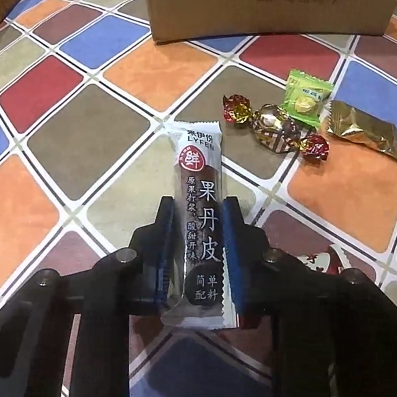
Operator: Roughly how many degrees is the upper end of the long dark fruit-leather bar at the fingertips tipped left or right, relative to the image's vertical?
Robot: 2° left
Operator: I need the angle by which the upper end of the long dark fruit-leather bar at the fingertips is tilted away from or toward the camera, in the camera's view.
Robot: 20° away
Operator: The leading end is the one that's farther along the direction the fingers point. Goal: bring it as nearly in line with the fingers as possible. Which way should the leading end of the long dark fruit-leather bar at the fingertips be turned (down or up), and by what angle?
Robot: turn it 38° down
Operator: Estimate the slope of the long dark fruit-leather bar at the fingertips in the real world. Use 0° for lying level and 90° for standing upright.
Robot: 1°
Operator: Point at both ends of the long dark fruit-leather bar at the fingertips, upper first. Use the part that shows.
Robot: (195, 122) and (201, 328)
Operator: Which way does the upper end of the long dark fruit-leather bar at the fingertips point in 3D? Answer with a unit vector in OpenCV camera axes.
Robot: (-0.03, -0.92, 0.39)
